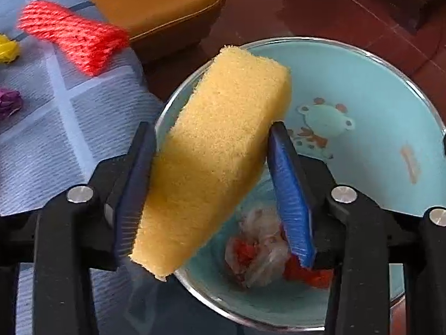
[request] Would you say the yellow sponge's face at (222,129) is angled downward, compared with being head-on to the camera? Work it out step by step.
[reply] Normal (right, down, forward): x=-0.09, y=-0.11, z=-0.99
Result: no
